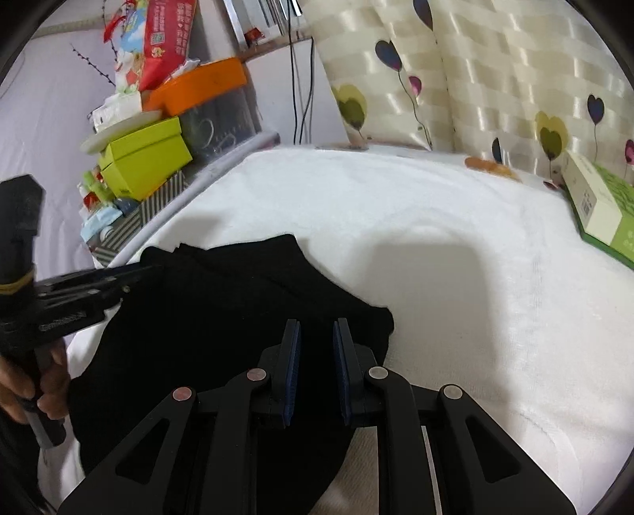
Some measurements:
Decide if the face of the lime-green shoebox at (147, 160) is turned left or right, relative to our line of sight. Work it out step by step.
Normal (right, down, forward): (0.82, 0.26, -0.50)
Result: Right
